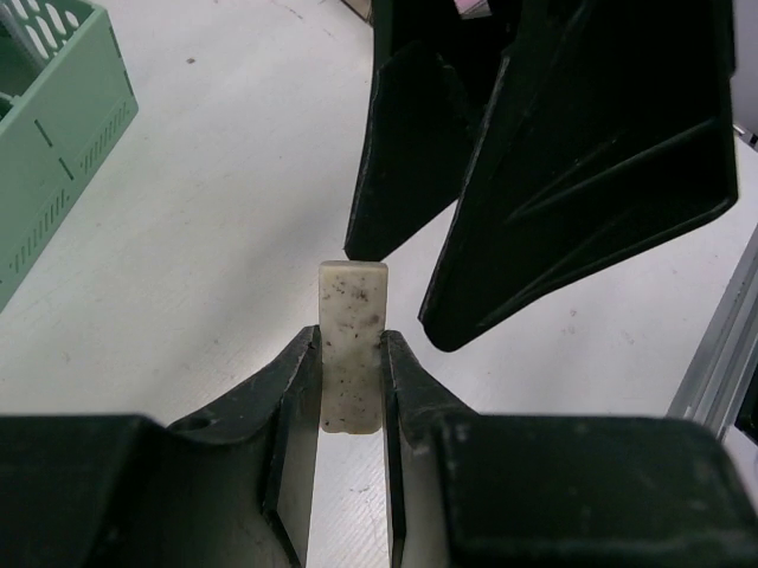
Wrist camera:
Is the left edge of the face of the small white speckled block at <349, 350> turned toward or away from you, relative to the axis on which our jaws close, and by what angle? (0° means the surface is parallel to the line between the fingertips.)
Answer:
Toward by 6 deg
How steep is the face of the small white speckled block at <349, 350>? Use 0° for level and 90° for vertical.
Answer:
32 deg
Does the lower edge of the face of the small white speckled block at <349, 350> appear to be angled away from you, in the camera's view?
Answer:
Yes
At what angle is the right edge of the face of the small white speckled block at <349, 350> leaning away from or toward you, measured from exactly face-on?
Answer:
Away by 3 deg
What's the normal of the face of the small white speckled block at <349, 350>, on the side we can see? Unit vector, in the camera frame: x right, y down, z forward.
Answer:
x=0.10, y=0.18, z=-0.98
